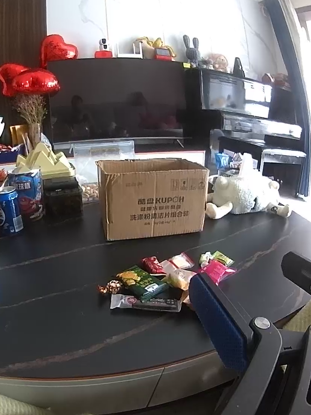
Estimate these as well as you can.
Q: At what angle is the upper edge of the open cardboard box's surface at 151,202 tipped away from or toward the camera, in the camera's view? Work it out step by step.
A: Normal (right, down, forward): (0.30, 0.40, -0.87)
Result: Toward by 23°
